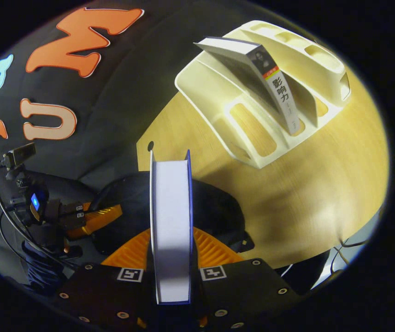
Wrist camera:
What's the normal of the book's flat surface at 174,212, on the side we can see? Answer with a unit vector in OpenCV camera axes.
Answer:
(0.25, -0.33, -0.91)
